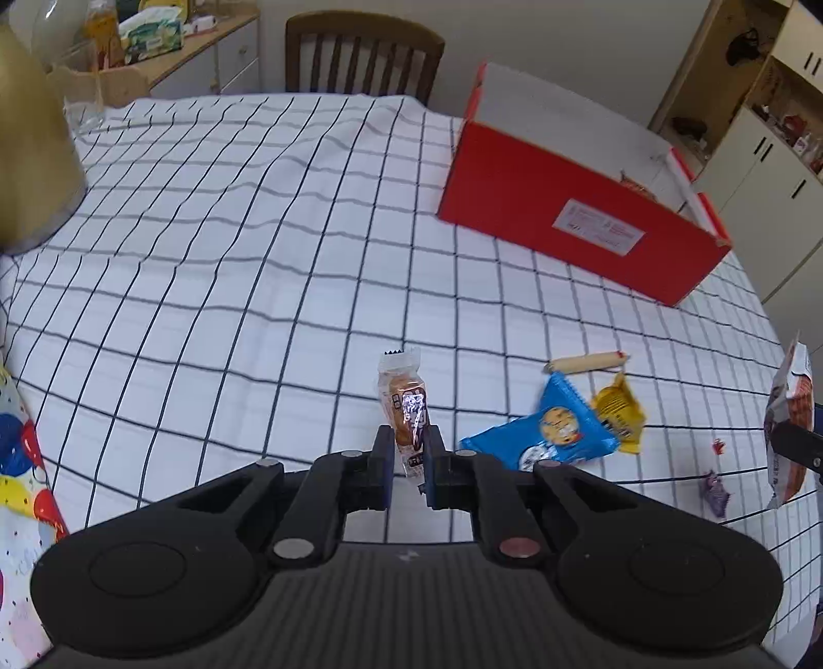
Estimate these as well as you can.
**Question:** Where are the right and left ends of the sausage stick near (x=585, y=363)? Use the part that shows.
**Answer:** (x=628, y=358) and (x=543, y=368)

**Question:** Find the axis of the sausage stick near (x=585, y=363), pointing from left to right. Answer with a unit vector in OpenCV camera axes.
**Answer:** x=0.97, y=-0.05, z=0.23

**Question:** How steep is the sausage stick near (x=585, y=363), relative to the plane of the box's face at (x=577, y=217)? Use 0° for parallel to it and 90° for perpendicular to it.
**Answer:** 22 deg

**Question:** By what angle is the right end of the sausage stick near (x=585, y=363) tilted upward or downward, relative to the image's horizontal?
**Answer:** 6 deg up

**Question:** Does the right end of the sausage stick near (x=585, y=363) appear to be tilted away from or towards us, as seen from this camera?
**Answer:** away

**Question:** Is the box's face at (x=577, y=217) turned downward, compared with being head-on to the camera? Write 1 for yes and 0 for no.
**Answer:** 1

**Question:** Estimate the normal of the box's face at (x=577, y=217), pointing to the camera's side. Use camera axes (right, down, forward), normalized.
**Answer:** x=-0.23, y=0.84, z=-0.50

